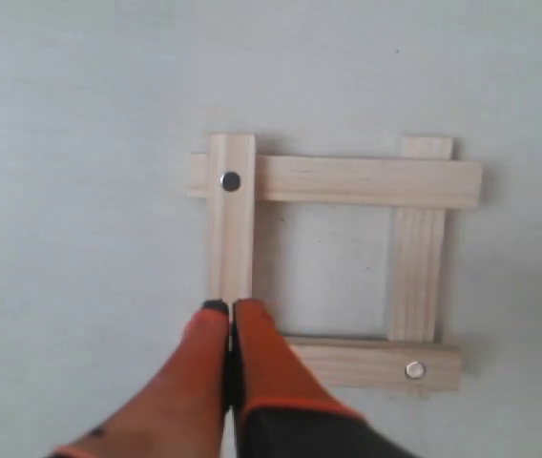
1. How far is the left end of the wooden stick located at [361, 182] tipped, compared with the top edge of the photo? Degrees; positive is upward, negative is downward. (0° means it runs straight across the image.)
2
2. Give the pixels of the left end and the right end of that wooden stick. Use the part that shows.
[256, 178] and [480, 187]
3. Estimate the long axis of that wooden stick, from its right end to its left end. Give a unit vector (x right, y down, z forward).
(-1.00, -0.04, -0.03)
